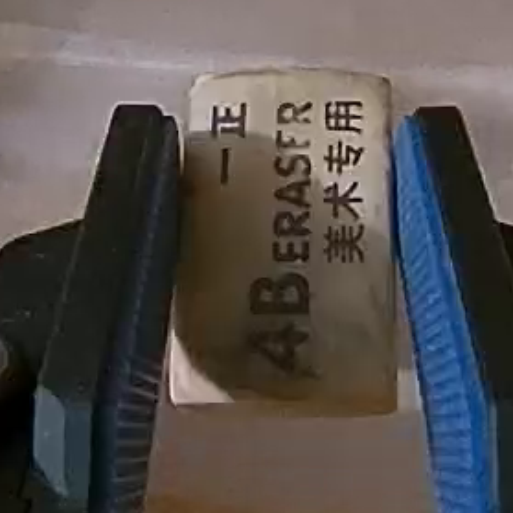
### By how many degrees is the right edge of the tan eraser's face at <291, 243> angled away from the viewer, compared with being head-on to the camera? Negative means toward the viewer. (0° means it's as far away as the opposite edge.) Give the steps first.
Normal (right, down, forward): x=0.07, y=-0.44, z=-0.90
Result: 6

